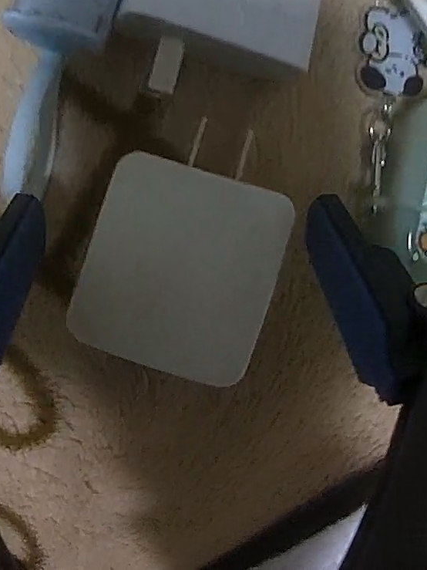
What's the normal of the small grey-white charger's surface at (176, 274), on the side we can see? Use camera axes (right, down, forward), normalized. (0.03, 0.13, -0.99)
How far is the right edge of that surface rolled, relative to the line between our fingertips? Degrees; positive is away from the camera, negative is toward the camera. -3
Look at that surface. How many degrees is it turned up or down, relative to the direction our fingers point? up by 32°
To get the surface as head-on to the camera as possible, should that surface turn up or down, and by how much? turn it up by 6°
